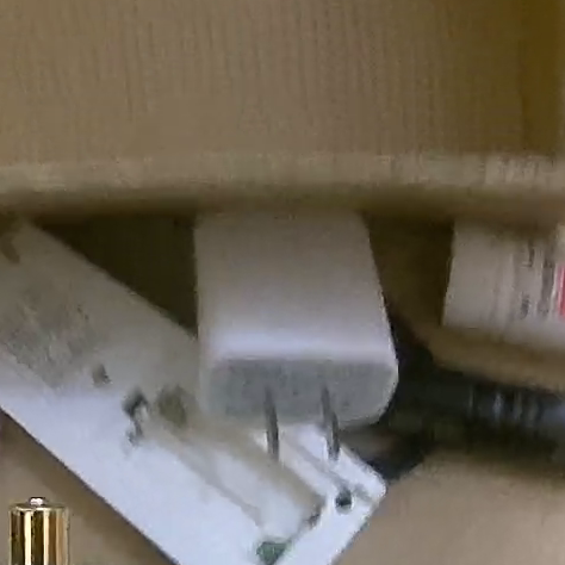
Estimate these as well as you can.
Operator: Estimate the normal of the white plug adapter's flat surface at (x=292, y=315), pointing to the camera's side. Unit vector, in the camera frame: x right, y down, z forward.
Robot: (0.04, -0.56, -0.82)
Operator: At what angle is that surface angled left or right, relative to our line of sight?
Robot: right by 4 degrees
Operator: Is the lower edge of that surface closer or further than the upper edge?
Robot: closer
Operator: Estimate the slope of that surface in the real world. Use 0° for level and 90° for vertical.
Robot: 13 degrees
